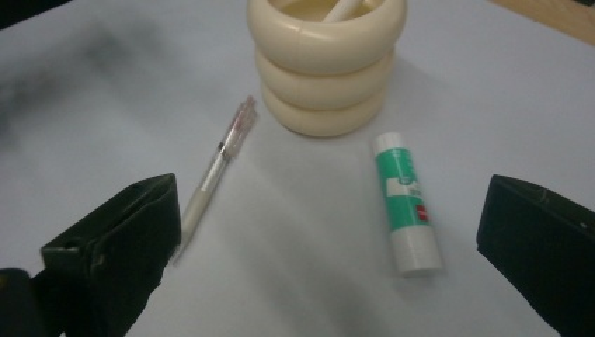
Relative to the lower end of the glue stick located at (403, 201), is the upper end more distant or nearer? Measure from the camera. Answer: More distant
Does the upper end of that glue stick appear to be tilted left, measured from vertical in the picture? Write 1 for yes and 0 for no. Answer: 1
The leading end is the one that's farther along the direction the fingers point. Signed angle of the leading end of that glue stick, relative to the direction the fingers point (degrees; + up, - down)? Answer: 42
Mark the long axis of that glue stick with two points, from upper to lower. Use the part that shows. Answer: (386, 133) and (421, 275)
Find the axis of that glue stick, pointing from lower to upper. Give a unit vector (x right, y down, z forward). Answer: (-0.06, -0.87, 0.50)
